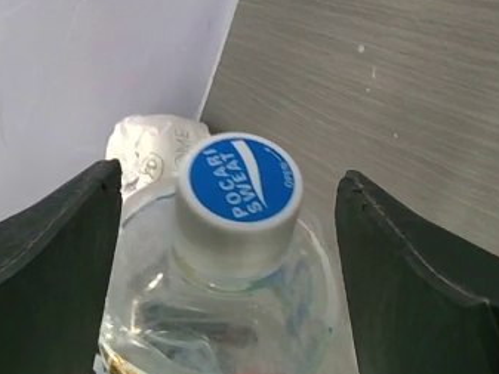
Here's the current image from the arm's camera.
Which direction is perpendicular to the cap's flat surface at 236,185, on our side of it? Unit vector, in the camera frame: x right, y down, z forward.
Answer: [0.14, -0.53, -0.84]
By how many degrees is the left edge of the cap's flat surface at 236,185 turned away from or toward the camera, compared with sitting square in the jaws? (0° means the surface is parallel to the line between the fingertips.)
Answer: toward by 7 degrees
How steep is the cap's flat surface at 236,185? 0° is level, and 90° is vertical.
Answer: 61 degrees
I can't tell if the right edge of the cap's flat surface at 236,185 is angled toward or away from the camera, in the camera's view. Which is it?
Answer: away
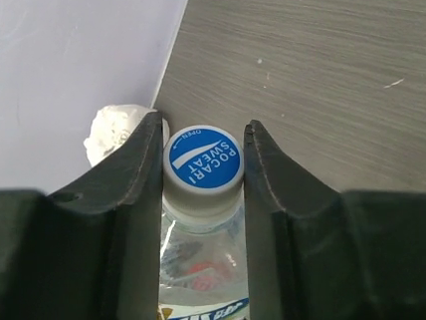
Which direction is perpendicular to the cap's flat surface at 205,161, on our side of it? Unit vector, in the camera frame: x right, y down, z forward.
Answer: [0.08, -0.57, -0.82]
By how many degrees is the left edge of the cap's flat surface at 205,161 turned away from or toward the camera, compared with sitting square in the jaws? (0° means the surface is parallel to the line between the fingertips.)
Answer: toward by 4 degrees
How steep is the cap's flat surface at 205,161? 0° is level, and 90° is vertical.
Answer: 56 degrees
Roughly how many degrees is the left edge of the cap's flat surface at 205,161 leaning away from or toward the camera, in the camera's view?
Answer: toward by 5 degrees
